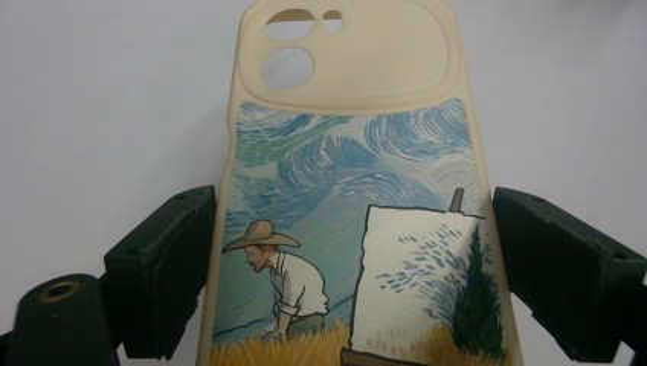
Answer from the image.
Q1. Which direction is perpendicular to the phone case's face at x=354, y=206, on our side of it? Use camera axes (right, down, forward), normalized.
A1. [-0.01, -0.38, -0.93]

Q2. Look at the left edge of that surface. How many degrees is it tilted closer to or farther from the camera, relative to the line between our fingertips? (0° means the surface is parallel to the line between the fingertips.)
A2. 1 deg farther from the camera

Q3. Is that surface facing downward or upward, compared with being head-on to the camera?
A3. Upward

